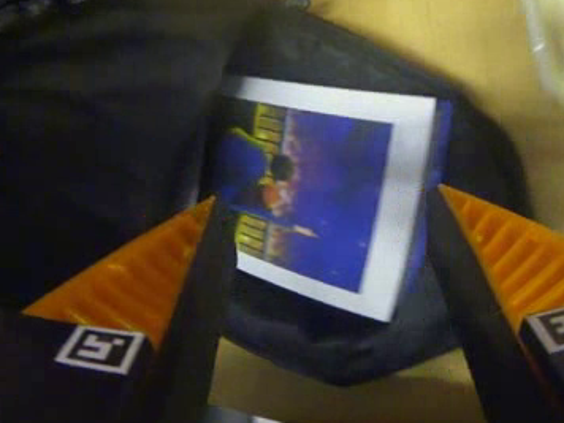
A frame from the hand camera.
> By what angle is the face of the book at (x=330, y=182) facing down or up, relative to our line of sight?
down by 7°
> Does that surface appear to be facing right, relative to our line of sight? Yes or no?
no
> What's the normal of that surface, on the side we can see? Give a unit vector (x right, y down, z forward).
[-0.59, 0.14, -0.80]
